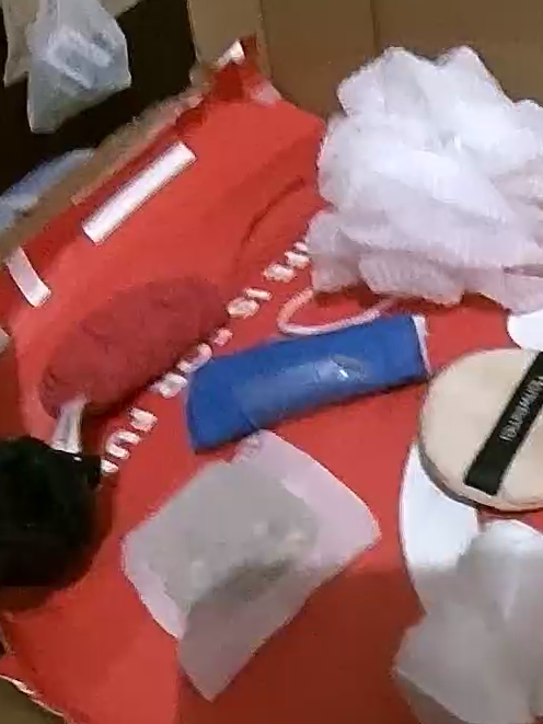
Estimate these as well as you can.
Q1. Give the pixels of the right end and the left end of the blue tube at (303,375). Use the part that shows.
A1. (426,345) and (183,413)

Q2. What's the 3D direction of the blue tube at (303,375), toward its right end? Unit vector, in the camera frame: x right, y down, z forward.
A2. (0.94, -0.23, -0.24)

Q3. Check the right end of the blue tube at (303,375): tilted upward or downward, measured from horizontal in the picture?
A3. Upward.

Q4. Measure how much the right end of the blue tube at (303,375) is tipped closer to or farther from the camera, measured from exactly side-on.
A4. 12° closer to the camera.

